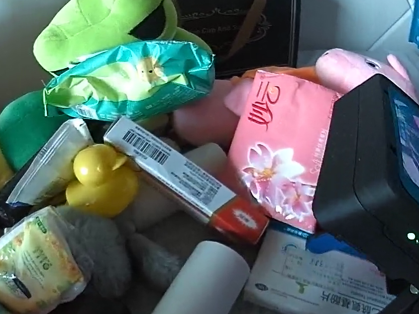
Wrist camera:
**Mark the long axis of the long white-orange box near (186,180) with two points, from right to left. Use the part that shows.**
(259,239) and (110,125)

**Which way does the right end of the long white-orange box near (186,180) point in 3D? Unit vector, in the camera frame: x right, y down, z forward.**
[0.78, 0.62, 0.07]

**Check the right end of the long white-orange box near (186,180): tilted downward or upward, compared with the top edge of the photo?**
Down.

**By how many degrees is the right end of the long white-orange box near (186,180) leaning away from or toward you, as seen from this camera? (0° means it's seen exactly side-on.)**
4 deg away.

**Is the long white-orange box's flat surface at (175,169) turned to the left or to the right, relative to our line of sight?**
Right.

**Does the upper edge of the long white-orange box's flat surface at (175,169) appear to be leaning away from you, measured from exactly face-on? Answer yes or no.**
Yes.

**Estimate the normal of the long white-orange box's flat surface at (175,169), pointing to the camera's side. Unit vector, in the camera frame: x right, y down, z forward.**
[0.30, -0.26, -0.92]

